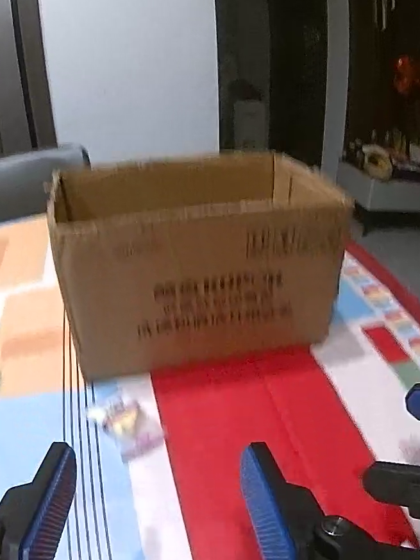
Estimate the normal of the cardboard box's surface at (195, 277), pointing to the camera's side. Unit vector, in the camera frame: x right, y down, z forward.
(0.27, 0.54, -0.80)

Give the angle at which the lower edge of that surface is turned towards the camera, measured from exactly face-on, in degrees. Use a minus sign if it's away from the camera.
-33

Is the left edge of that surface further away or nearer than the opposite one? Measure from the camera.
Nearer.

